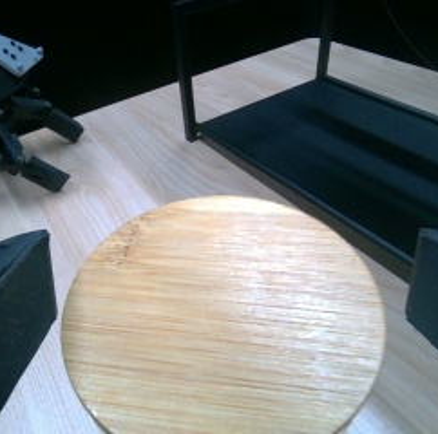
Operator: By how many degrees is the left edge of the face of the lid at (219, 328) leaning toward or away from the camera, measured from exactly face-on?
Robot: away from the camera by 3°
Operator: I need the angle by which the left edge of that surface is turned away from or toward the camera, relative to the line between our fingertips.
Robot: away from the camera by 6°
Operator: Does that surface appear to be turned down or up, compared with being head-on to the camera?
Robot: up
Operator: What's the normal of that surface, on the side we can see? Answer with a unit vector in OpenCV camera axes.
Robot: (-0.05, -0.75, -0.66)
